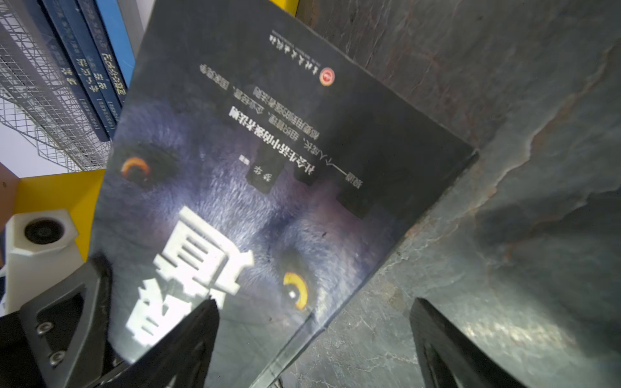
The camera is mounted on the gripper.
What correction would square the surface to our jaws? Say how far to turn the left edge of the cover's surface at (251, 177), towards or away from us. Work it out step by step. Normal (right, down, forward): x=-0.27, y=0.26, z=-0.93
Line between the fingertips: x=1.00, y=0.00, z=0.00
Result: Turn it 16° towards us.
